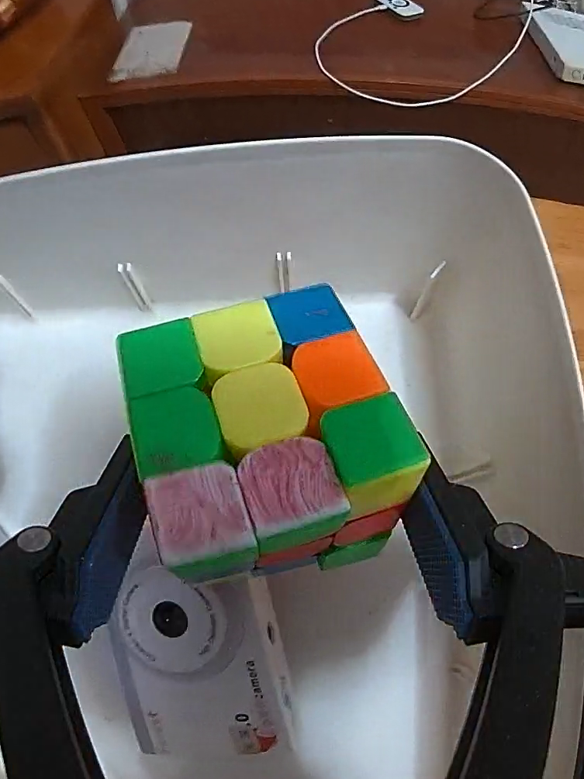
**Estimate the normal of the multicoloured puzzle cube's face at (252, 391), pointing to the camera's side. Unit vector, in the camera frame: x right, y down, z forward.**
[0.02, -0.50, -0.87]

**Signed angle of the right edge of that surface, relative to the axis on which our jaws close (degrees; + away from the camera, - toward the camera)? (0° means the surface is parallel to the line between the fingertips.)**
-1

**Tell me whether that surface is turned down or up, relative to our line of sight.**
up

